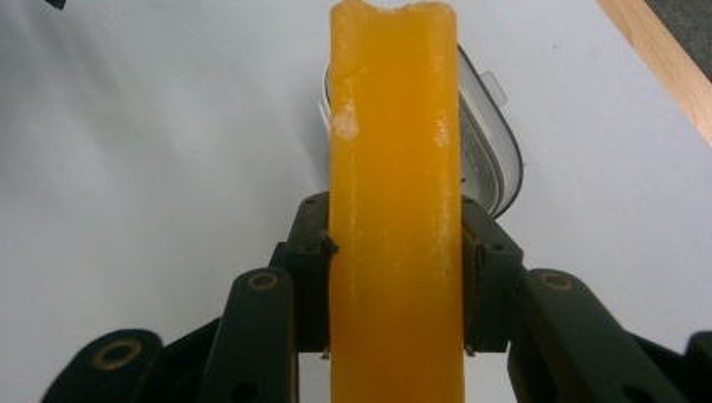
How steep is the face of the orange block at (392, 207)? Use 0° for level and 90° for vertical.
10°
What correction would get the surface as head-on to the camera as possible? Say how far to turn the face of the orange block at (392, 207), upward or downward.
turn it 3° down
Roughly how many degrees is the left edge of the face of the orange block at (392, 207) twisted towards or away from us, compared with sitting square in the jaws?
3° away
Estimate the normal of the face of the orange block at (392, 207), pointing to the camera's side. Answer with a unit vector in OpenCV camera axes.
[-0.04, -0.07, -1.00]
